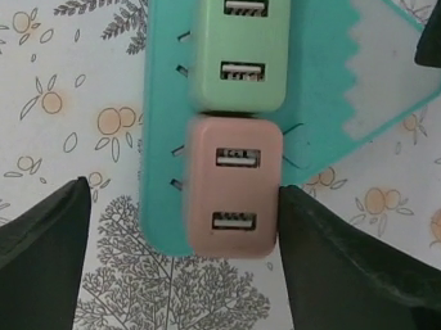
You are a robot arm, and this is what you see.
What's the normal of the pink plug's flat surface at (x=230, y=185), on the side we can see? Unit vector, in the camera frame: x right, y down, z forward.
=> x=0.03, y=0.10, z=-0.99
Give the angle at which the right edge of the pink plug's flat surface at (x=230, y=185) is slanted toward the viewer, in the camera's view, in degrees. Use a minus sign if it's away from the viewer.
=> -3
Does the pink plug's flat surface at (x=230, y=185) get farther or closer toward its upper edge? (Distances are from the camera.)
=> Closer
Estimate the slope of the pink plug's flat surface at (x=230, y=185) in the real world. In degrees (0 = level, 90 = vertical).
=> 16°
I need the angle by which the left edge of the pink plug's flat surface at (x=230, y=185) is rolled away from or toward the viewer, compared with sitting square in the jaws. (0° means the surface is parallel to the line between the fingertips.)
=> 2° away
